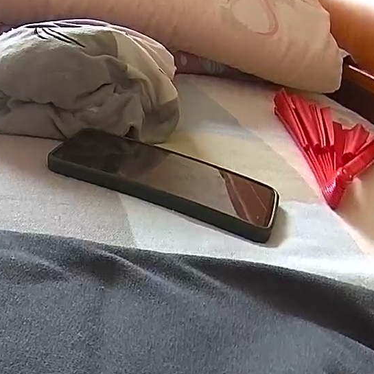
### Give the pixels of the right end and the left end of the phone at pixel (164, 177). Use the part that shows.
(274, 219) and (50, 144)

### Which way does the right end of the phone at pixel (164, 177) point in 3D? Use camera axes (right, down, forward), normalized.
[0.94, 0.29, -0.16]

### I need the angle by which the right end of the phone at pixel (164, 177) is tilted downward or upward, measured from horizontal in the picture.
Down by 19°.

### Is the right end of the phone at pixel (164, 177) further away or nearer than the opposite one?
Nearer.

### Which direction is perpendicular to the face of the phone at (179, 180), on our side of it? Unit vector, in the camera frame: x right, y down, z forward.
[0.21, -0.89, -0.41]

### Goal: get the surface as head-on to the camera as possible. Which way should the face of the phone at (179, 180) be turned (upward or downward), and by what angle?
Turn it down by 66°.

